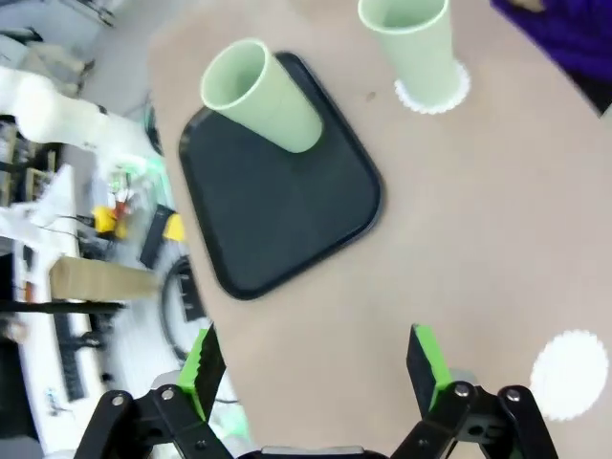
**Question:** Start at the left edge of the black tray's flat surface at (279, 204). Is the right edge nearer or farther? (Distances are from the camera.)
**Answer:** Nearer

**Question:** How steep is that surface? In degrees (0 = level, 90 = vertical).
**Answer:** 0 deg

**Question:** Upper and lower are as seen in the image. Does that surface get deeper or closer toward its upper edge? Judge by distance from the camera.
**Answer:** Deeper

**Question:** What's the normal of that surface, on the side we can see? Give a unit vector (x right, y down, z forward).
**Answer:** x=-0.45, y=-0.18, z=-0.87

